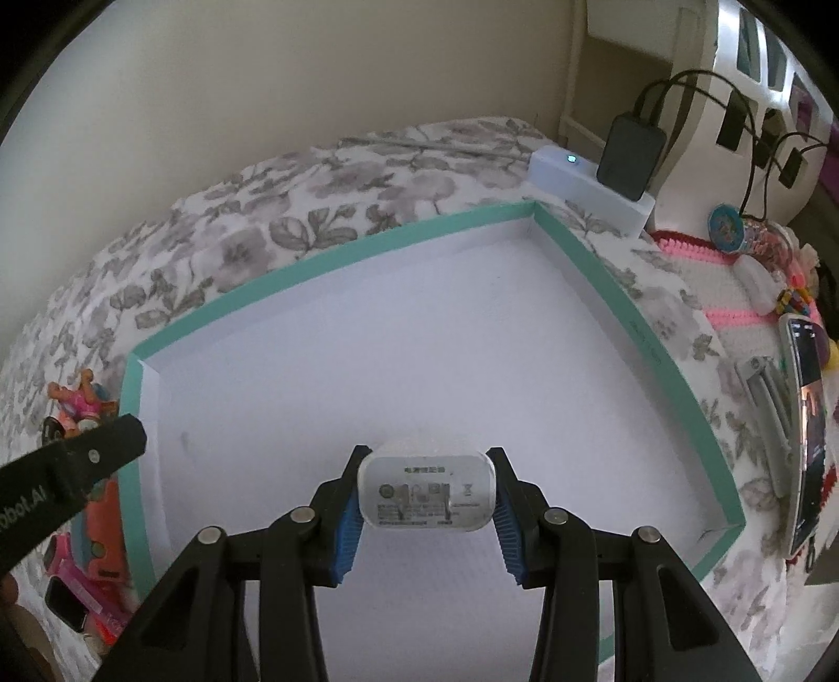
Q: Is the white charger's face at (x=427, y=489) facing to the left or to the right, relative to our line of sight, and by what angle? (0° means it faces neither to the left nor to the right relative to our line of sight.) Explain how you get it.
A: Normal (right, down, forward): [-0.03, -0.31, -0.95]
Result: 0°
